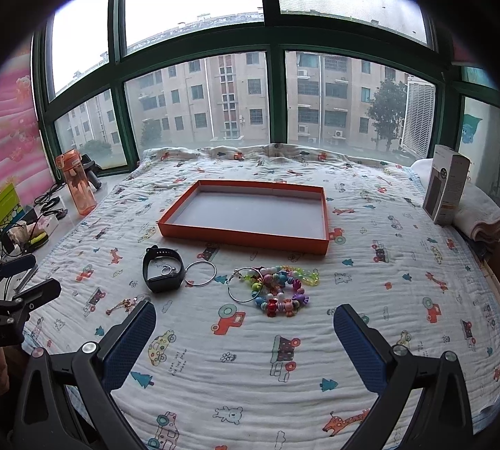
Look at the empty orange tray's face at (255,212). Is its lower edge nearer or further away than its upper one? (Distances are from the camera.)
nearer
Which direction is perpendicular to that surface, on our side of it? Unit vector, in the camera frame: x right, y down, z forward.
(-0.06, -0.80, -0.59)
